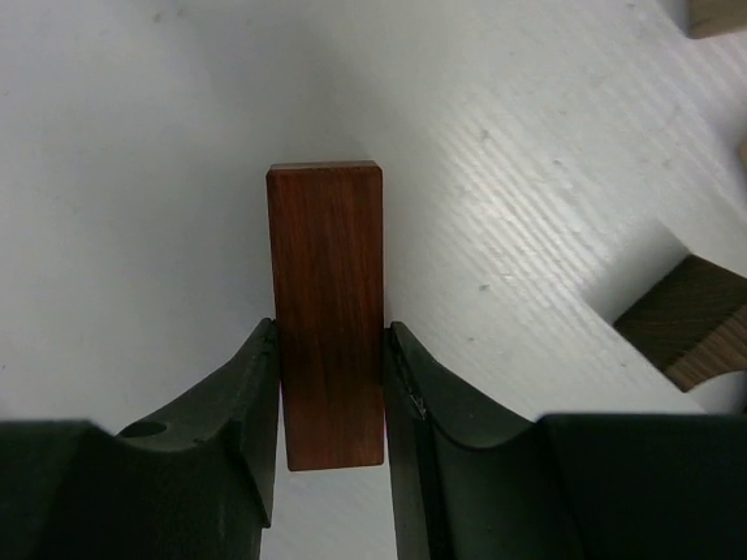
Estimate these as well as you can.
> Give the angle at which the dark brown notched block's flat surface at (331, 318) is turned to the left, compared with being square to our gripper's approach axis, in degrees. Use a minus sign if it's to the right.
-2
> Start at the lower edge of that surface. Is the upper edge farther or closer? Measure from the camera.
Closer.
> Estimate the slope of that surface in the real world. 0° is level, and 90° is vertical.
7°.
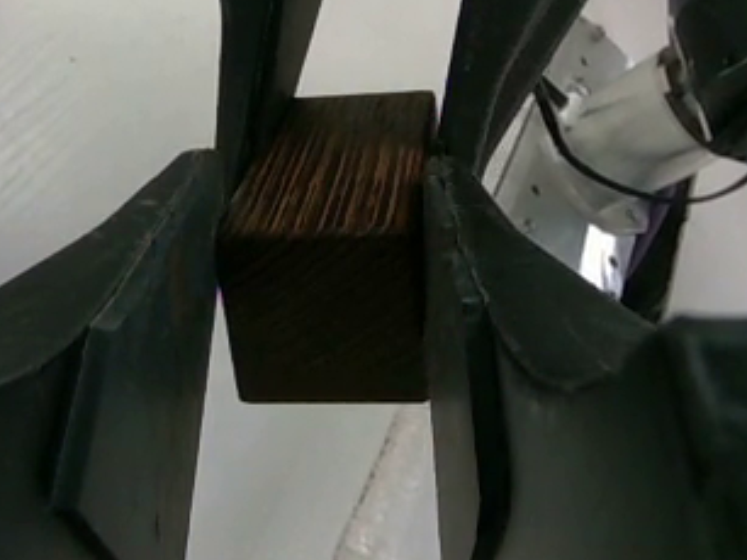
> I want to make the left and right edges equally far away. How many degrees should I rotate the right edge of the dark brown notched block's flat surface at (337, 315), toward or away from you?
Turn it away from me by 10°.
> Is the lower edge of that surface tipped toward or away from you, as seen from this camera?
Away.
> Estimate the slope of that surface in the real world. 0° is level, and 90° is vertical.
67°.
